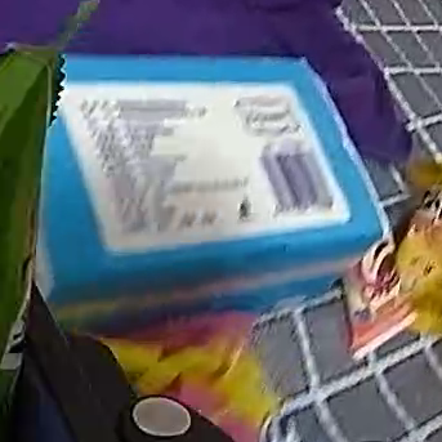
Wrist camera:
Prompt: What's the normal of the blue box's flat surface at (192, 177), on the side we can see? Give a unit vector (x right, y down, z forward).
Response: [0.54, -0.47, -0.70]

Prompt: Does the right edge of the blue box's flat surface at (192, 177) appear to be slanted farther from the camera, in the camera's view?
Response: Yep

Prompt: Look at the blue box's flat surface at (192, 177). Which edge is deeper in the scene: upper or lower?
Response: The upper edge

